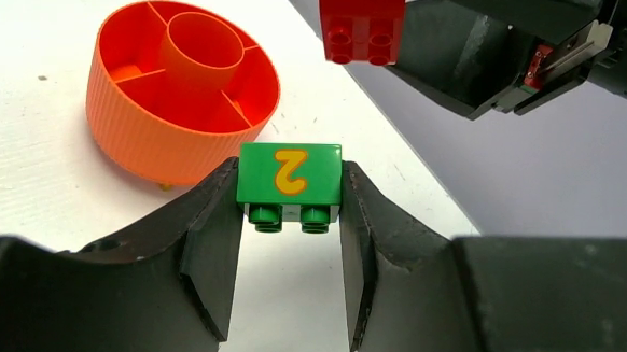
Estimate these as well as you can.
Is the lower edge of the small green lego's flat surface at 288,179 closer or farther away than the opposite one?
Closer
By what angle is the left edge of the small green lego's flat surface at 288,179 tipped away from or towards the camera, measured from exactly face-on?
6 degrees away
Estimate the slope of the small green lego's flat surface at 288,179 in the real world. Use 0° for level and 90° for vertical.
37 degrees
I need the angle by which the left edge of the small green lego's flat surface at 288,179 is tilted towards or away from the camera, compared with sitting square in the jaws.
2 degrees away
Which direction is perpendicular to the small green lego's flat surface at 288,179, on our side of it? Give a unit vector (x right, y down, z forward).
(-0.04, -0.28, -0.96)
